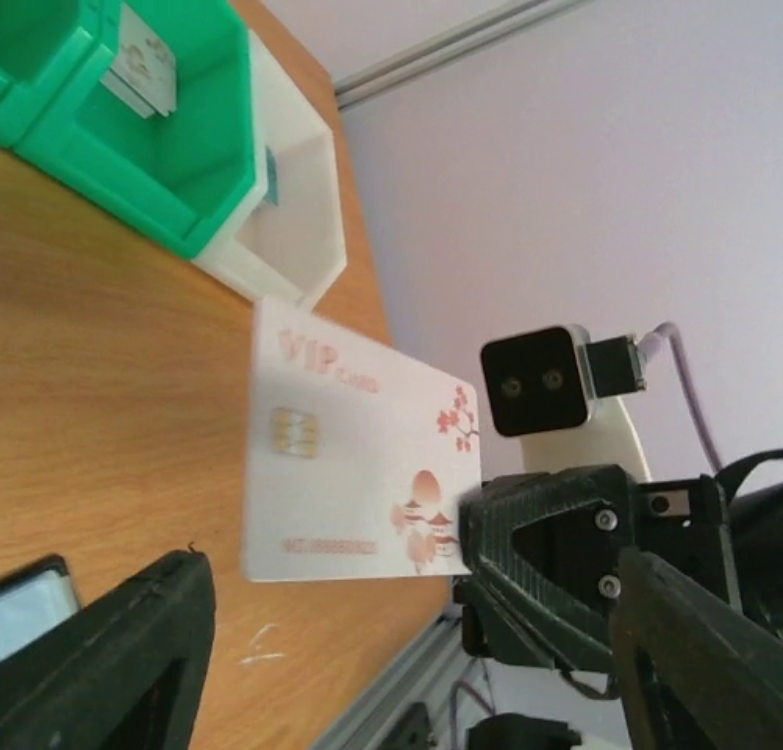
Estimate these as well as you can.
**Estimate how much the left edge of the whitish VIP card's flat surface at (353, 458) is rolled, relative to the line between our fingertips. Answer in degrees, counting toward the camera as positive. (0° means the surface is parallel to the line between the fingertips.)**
56

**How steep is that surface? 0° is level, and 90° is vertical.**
15 deg.

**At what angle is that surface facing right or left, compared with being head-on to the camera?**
51 deg right.

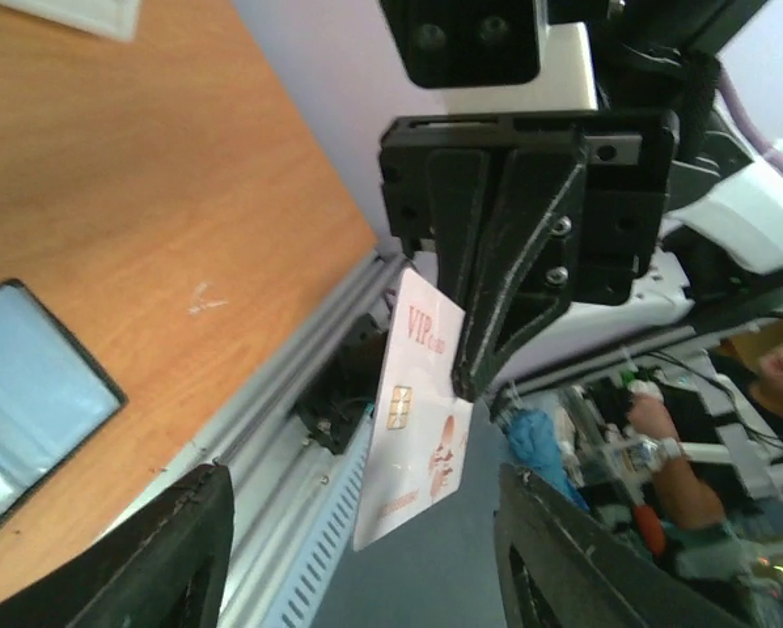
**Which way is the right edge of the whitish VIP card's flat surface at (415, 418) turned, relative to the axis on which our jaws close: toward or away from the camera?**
Away.

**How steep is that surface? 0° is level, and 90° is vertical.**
29 deg.

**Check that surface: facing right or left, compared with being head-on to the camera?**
Right.

